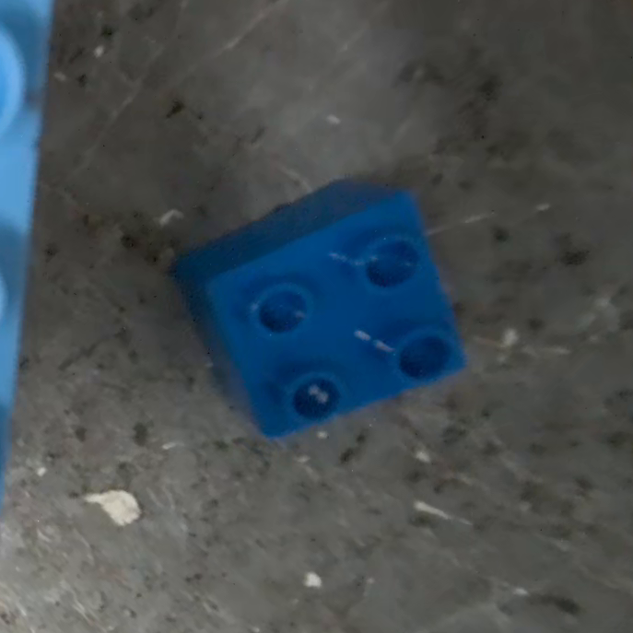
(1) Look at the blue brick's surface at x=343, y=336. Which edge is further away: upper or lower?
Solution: Lower.
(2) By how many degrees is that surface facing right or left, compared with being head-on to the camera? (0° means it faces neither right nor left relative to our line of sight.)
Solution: Right by 27°.
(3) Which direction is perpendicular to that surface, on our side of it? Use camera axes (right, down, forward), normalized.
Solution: (0.41, 0.23, -0.88)
